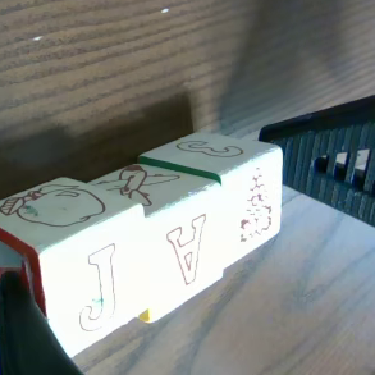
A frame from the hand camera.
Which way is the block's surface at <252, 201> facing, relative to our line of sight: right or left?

Right.

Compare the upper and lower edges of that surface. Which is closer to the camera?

Upper.

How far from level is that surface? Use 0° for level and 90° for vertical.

1°.

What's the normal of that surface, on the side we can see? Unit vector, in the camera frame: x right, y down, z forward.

[0.81, 0.20, -0.55]

